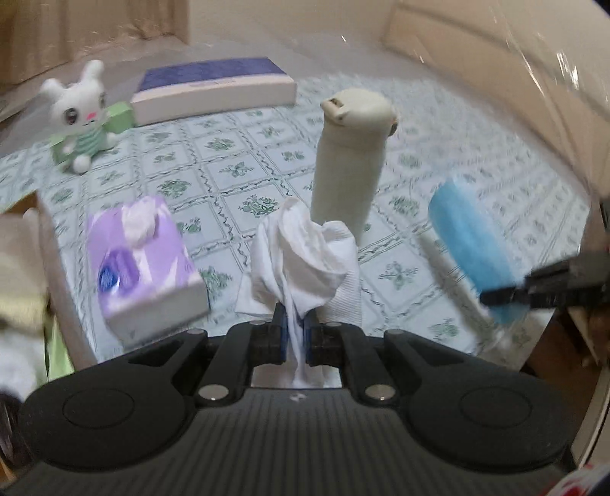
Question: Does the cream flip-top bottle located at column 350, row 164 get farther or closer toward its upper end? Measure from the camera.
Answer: Closer

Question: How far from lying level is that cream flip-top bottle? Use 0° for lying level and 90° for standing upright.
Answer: 85 deg

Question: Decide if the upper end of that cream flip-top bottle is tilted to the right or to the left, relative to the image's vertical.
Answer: Right

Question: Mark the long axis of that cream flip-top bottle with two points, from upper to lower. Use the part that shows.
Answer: column 363, row 88 and column 334, row 240

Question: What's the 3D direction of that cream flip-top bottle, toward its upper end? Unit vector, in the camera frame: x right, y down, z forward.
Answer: (0.07, -0.66, -0.74)

